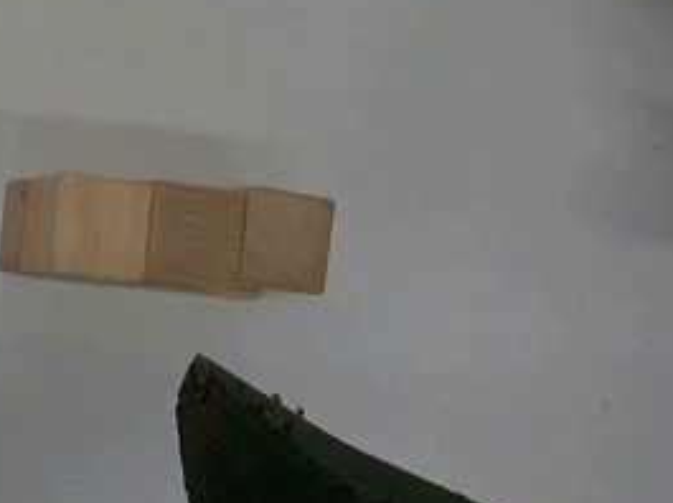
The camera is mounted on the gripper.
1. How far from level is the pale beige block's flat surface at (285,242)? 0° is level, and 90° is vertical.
1°
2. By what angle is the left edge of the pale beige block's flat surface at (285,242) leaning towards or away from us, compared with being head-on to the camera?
33° towards us
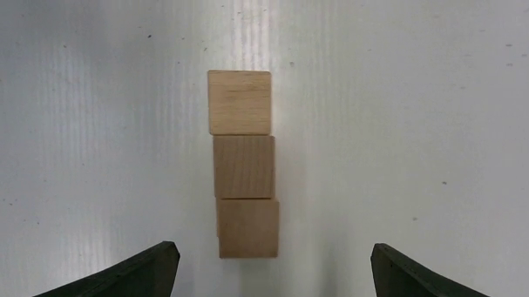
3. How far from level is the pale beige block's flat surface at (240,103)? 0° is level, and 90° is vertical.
0°
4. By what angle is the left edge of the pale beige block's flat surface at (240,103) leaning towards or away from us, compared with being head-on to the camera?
0°
